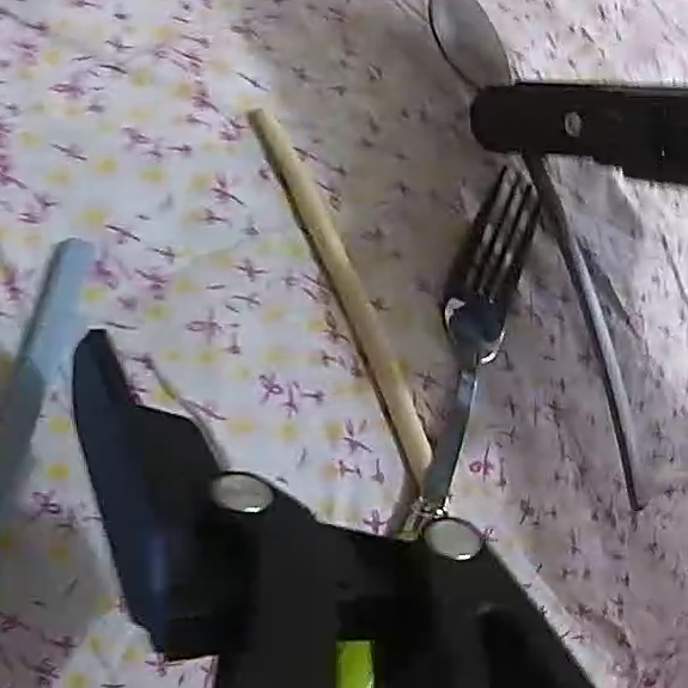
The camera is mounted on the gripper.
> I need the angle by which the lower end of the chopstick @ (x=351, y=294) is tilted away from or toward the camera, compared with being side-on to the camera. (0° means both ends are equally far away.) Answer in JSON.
{"direction": "toward", "degrees": 5}
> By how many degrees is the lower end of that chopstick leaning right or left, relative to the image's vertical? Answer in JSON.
{"direction": "right", "degrees": 25}
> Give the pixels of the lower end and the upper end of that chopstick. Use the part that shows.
(x=428, y=484) and (x=256, y=109)
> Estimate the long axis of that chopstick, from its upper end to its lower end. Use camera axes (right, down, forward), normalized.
x=0.43, y=0.90, z=-0.02
